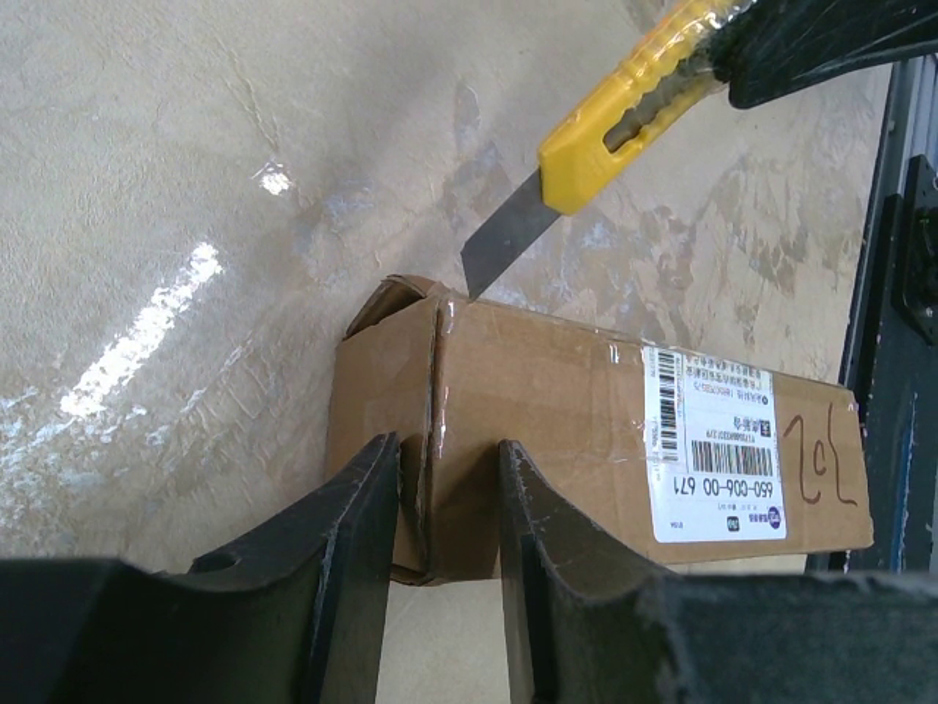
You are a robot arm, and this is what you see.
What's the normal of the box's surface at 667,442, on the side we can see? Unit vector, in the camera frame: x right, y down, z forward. [0.53, -0.18, -0.83]
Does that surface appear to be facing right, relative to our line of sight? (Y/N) Y
